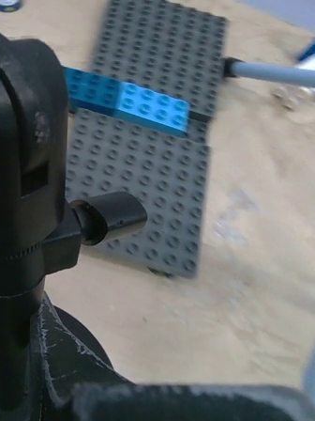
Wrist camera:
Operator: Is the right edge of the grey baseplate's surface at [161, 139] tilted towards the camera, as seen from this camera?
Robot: No.
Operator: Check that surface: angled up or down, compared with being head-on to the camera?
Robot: Up.
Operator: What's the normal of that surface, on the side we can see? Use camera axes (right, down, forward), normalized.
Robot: x=0.37, y=-0.37, z=-0.85
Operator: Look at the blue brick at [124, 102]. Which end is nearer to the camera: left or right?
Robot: Left.
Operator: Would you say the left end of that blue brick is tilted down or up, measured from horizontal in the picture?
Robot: Up.
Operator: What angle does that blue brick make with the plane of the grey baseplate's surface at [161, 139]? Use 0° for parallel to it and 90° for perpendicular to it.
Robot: 1 degree.
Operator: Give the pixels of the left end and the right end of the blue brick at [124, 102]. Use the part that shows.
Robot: [60, 83] and [190, 121]
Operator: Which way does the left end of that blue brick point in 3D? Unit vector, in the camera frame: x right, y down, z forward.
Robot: x=-0.92, y=-0.28, z=-0.29
